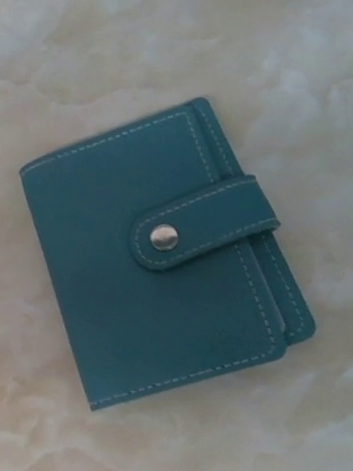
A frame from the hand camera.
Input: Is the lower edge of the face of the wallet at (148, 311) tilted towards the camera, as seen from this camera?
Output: yes
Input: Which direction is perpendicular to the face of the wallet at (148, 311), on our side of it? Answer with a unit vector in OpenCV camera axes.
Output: [-0.07, -0.37, -0.93]
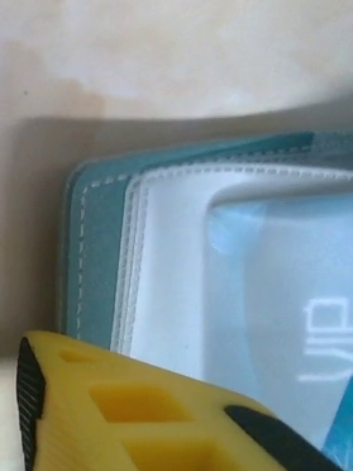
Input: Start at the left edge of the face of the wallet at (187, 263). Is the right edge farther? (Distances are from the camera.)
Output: yes
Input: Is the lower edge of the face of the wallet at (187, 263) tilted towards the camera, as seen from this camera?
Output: no
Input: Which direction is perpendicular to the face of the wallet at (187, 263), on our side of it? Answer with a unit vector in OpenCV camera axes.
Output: [0.59, 0.38, -0.71]
